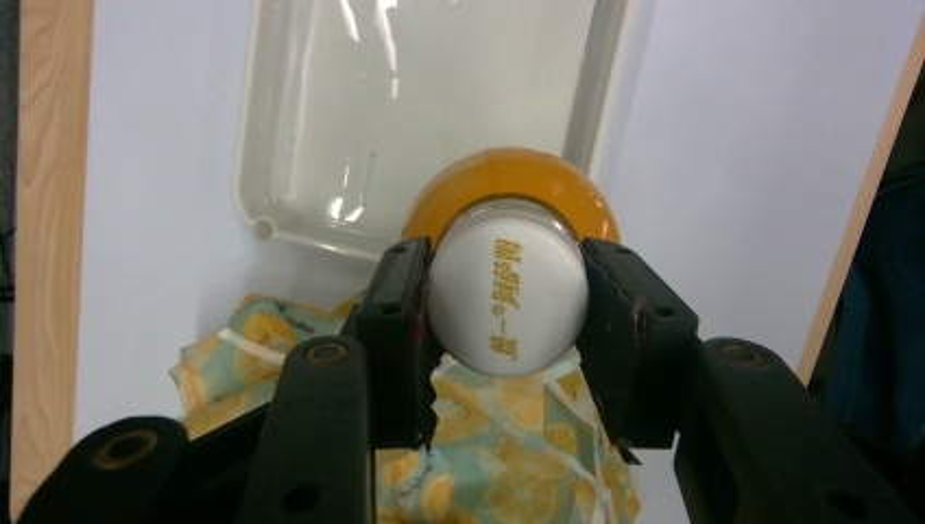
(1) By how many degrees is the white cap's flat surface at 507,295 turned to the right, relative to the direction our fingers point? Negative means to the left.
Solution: -5
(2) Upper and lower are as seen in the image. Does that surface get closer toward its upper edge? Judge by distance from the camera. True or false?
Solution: true
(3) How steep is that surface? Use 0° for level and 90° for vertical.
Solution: 2 degrees
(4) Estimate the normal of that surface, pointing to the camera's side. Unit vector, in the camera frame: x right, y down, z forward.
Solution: x=-0.08, y=0.21, z=-0.97
